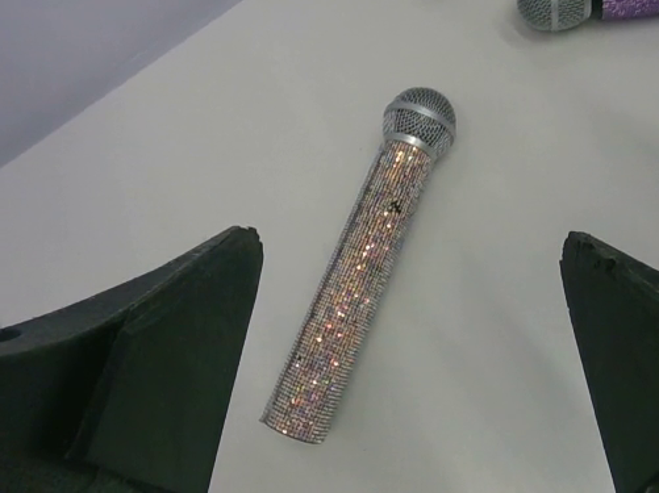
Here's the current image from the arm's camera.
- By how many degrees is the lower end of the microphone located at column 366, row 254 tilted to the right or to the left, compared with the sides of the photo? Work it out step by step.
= Ends: lower column 291, row 437; upper column 433, row 90
Result: left by 22 degrees
